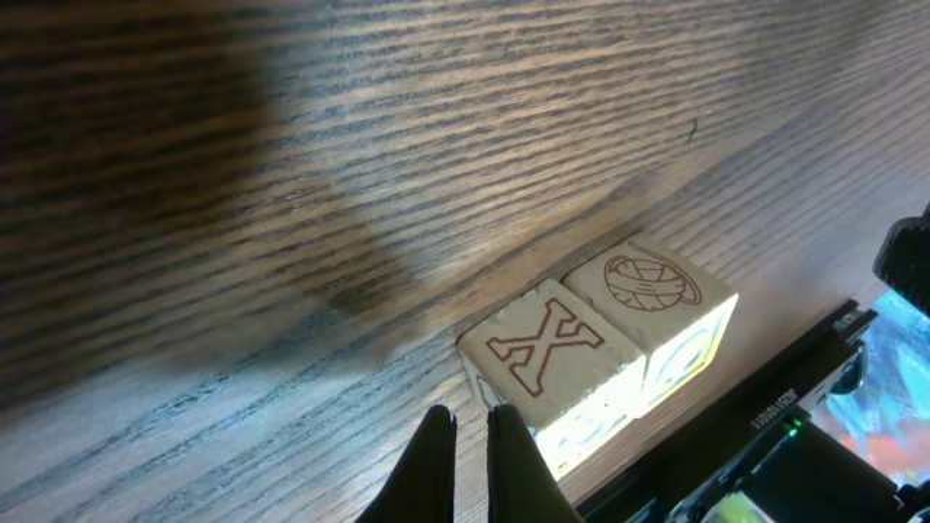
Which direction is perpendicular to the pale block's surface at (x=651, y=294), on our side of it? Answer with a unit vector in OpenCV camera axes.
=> [-0.07, -0.68, -0.73]
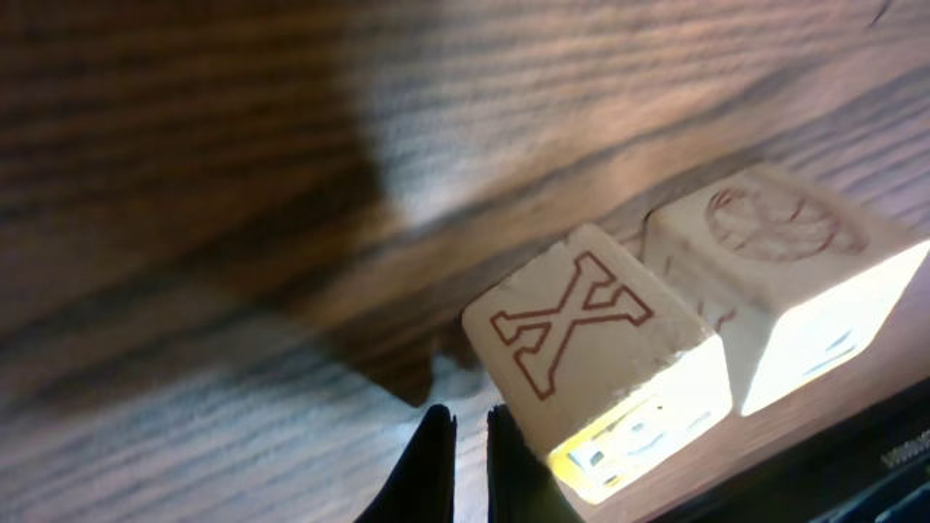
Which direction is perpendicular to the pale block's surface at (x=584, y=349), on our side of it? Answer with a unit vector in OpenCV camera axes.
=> [-0.39, -0.52, -0.76]
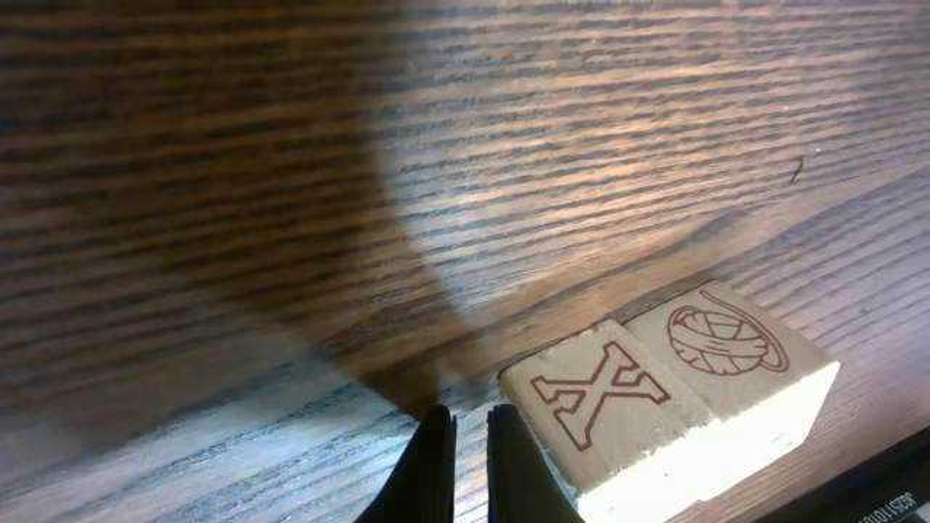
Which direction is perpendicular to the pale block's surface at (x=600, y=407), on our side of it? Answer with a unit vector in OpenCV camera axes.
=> [-0.12, -0.76, -0.64]
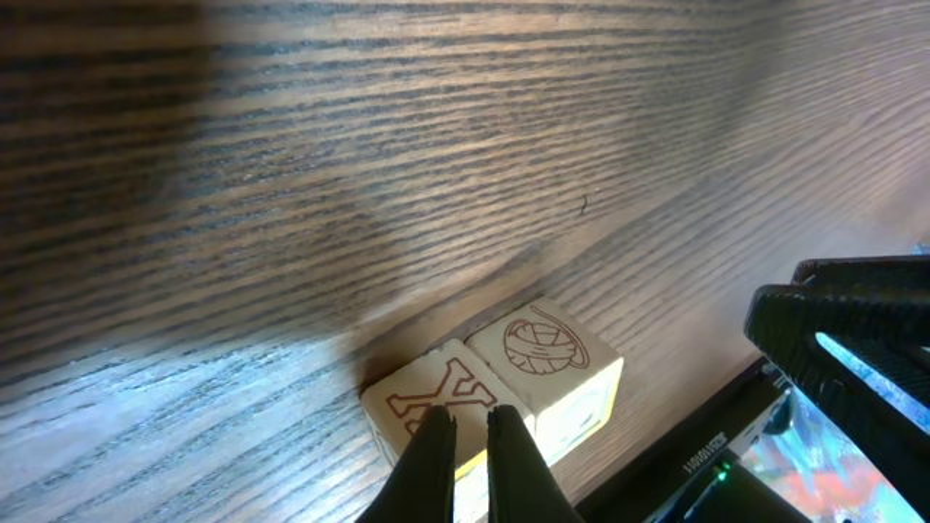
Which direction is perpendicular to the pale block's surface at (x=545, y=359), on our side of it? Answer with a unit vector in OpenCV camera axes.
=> [-0.01, -0.76, -0.64]
